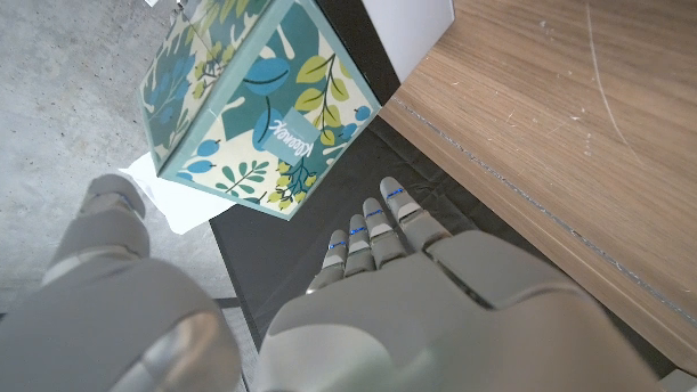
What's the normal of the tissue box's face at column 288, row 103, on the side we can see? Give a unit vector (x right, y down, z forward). (0.54, 0.63, -0.56)
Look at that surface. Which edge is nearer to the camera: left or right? left
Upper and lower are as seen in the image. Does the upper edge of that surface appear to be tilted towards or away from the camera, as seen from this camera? towards
